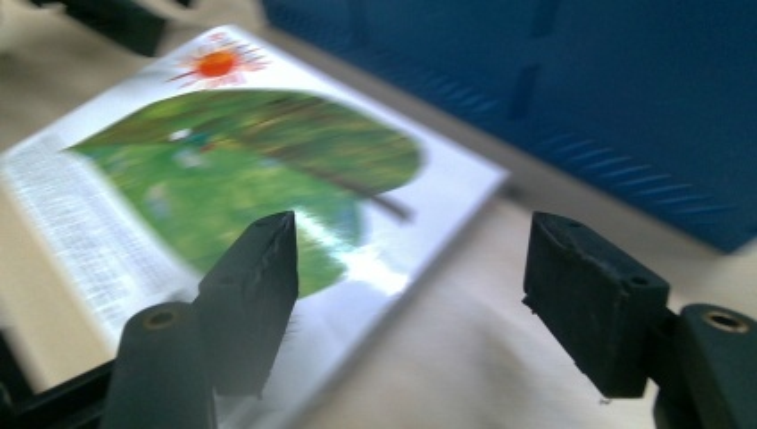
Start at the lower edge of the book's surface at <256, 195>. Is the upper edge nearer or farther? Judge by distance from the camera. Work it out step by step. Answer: Normal (right, down, forward): x=-0.14, y=-0.48, z=-0.86
Result: Farther
